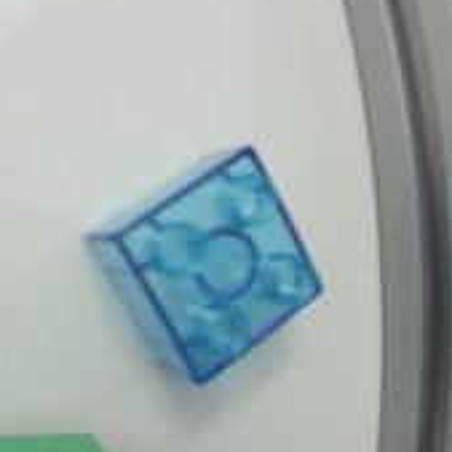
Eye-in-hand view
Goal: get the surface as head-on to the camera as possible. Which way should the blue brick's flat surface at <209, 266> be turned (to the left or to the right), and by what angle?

turn it 23° to the left

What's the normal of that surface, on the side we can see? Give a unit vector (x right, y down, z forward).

x=0.41, y=-0.05, z=-0.91

